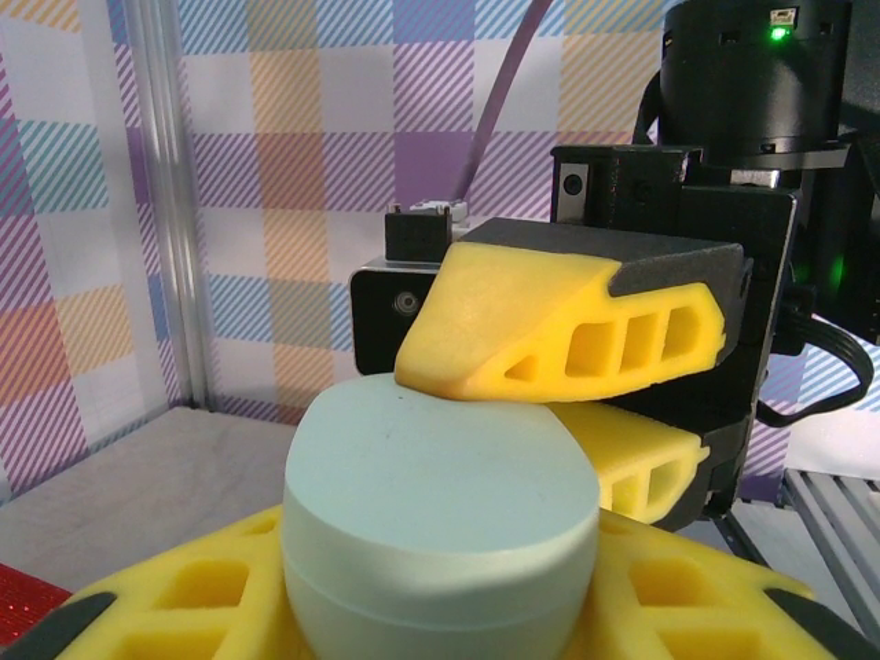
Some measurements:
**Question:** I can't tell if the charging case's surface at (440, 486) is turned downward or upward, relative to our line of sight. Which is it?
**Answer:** up

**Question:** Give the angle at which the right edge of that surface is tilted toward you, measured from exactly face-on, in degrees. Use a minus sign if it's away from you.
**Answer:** -6

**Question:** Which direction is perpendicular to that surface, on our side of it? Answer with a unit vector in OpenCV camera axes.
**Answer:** x=0.06, y=-0.94, z=-0.34

